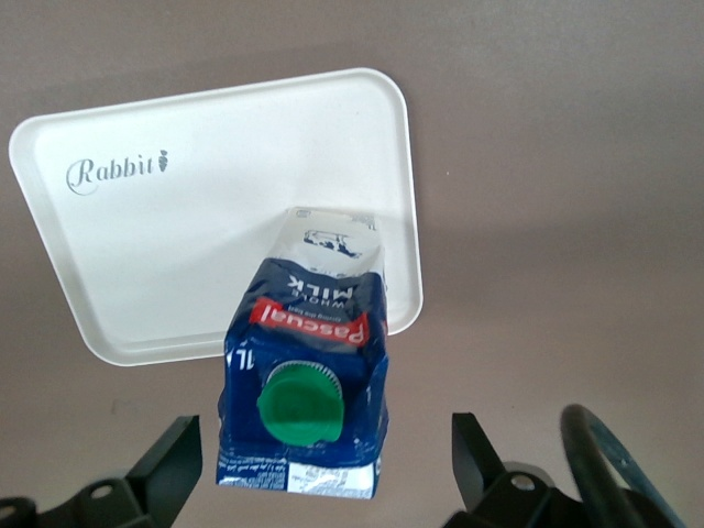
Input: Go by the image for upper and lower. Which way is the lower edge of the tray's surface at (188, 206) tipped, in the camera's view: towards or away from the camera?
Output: away from the camera
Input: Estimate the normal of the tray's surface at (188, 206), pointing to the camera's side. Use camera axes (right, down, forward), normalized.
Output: (-0.01, 0.35, -0.94)
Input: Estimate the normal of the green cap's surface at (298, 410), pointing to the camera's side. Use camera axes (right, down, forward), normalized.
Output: (-0.05, 0.12, -0.99)
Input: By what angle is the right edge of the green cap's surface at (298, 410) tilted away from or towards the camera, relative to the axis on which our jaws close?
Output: towards the camera by 3°
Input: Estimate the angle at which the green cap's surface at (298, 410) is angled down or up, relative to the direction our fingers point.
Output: 0°
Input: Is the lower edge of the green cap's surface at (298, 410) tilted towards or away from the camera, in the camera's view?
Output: away from the camera
